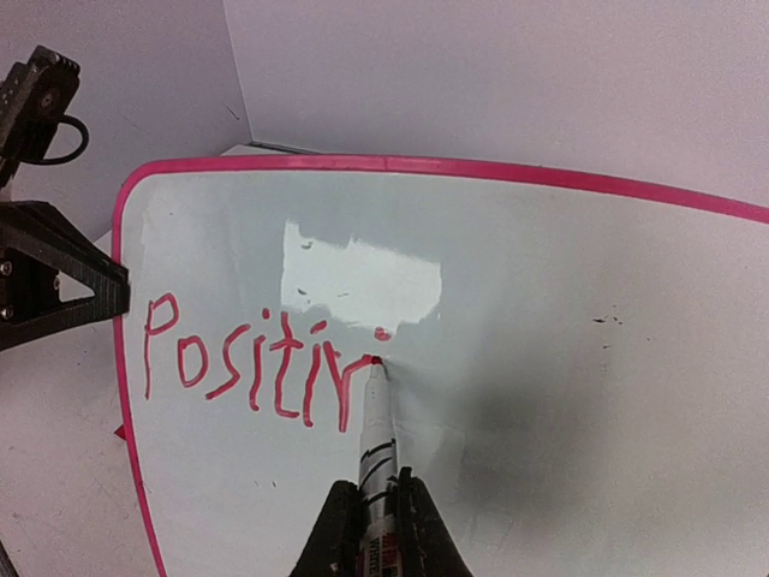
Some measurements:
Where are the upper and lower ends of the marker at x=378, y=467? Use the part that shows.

x=376, y=357 and x=380, y=576

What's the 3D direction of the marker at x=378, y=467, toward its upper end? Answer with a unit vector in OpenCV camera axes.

(-0.03, -0.31, 0.95)

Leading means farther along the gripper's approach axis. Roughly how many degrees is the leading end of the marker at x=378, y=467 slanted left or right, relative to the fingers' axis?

0°

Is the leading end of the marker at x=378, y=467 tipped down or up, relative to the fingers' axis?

down

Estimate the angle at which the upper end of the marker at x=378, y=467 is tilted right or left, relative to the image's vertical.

1° left

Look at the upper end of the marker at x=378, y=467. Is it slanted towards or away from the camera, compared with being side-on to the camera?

away

